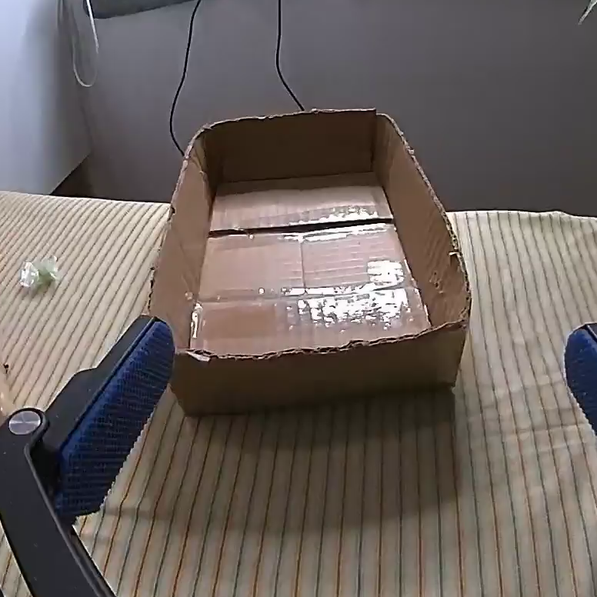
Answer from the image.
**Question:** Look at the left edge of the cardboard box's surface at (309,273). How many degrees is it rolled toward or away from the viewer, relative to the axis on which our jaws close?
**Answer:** 0 deg.

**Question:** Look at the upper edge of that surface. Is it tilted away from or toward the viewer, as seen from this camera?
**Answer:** Away.

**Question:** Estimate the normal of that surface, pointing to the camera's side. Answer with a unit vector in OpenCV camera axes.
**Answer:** x=-0.08, y=-0.68, z=-0.73

